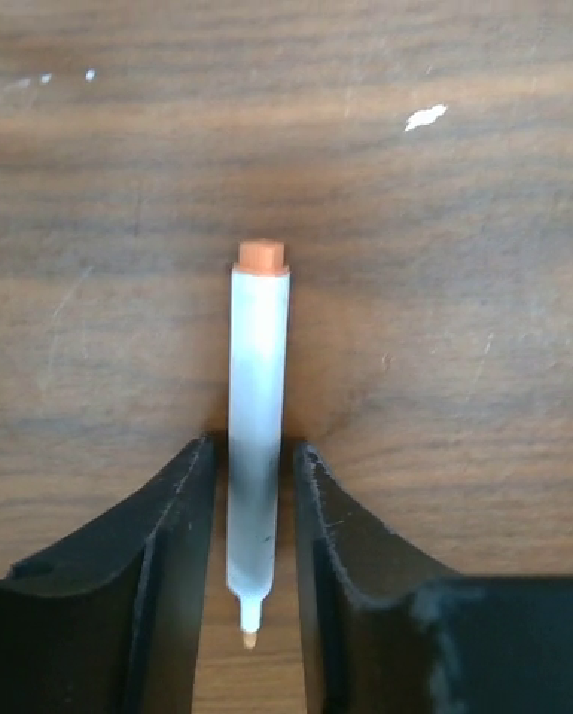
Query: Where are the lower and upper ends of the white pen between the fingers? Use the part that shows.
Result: (249, 647) and (260, 241)
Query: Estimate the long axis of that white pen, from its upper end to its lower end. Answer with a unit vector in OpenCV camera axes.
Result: [-0.04, 0.95, 0.31]
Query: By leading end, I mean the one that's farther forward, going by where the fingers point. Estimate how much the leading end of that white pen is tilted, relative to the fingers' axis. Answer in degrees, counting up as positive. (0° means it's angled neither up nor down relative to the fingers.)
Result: 60
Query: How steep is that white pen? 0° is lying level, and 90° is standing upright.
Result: 1°
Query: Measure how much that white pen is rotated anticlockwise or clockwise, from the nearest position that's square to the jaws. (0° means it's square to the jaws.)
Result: clockwise by 2°
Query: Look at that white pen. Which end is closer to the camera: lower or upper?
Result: upper
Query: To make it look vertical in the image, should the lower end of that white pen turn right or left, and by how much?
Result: turn it right by 2°
